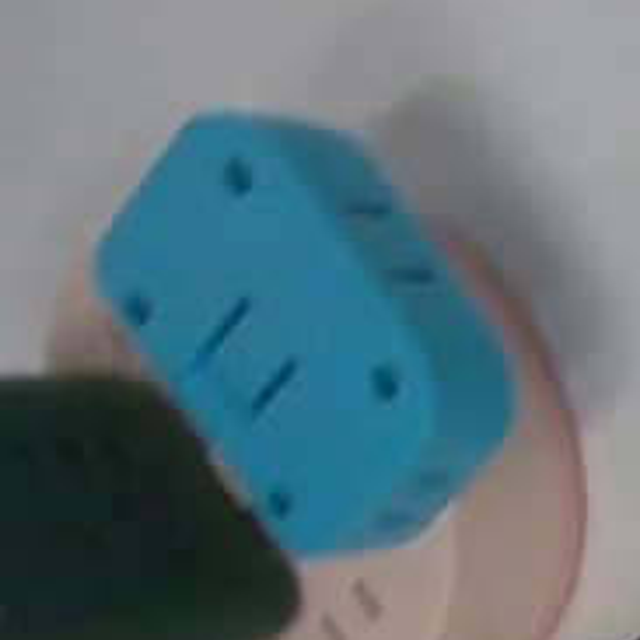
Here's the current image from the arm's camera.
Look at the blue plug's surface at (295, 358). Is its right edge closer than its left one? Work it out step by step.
Normal (right, down, forward): (-0.76, 0.11, -0.65)
Result: yep
